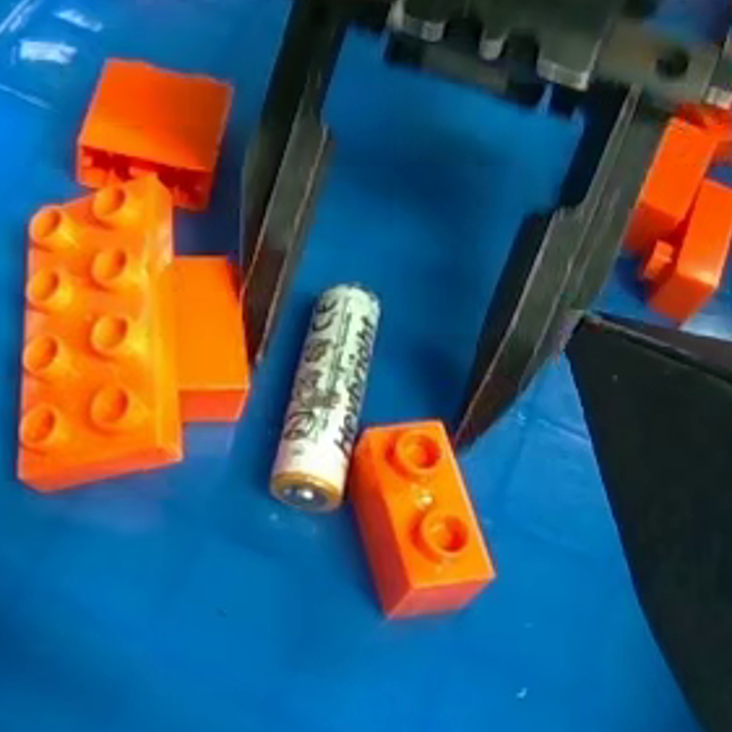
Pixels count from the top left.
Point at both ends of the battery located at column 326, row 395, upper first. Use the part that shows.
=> column 349, row 284 and column 302, row 509
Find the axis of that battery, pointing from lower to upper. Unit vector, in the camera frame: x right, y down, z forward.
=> (0.17, -0.86, 0.49)
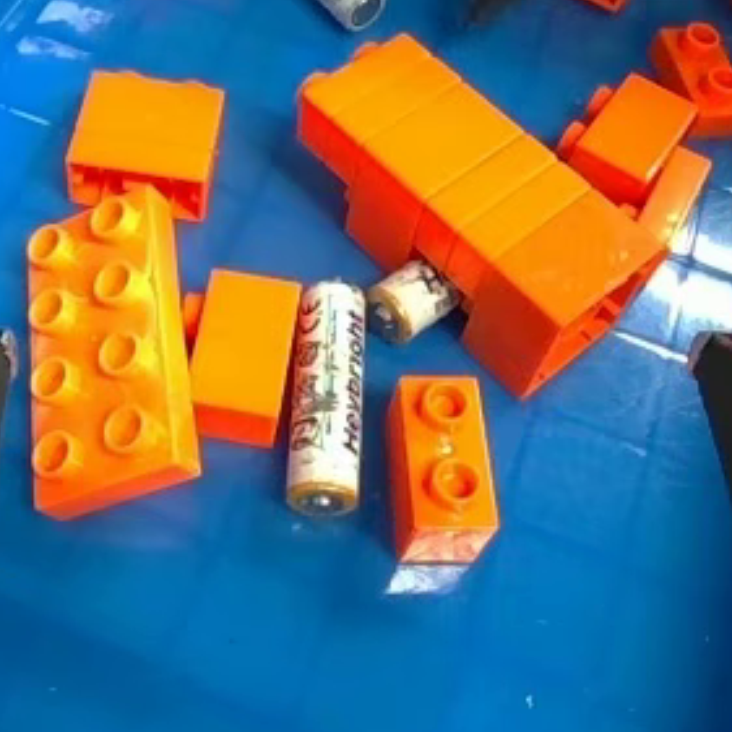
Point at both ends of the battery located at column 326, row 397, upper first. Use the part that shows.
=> column 330, row 282 and column 321, row 515
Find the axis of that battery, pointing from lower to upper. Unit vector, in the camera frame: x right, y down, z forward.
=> (0.01, -0.87, 0.49)
